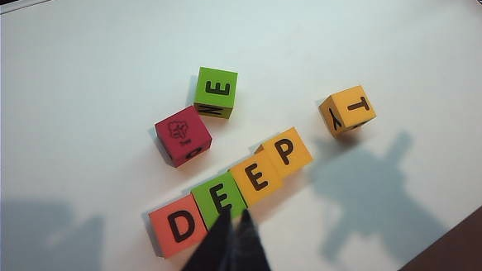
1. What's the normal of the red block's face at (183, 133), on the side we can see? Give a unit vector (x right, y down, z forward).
(0.12, -0.23, -0.97)
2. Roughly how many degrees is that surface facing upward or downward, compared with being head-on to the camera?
14° up.
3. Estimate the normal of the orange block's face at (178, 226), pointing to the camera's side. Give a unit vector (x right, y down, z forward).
(0.14, -0.25, -0.96)
